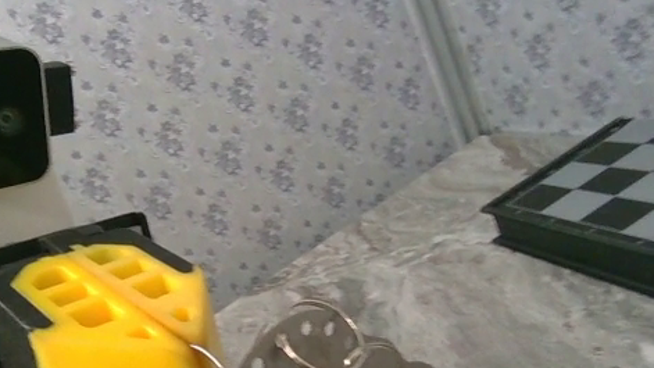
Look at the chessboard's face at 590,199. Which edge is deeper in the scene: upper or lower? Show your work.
Normal (right, down, forward): (-0.41, -0.85, -0.34)
Result: The upper edge
